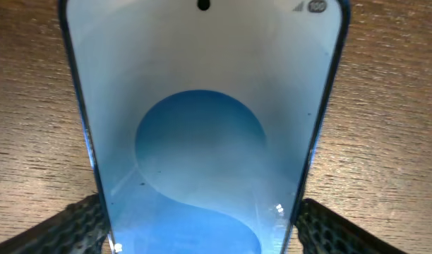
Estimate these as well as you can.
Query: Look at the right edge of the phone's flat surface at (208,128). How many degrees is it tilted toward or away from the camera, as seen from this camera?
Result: away from the camera by 2 deg
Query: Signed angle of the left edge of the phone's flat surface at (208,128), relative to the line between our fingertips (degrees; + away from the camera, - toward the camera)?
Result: -2
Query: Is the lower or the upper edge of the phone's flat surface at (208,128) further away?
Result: the lower edge
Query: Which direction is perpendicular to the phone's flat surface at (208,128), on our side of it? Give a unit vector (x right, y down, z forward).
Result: [0.07, 0.37, -0.93]
